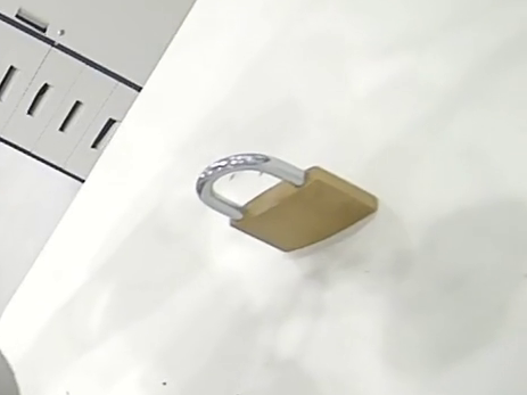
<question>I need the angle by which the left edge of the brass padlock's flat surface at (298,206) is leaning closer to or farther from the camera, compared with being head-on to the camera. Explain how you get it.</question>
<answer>Normal (right, down, forward): [-0.11, 0.70, -0.70]
Result: 7° farther from the camera</answer>
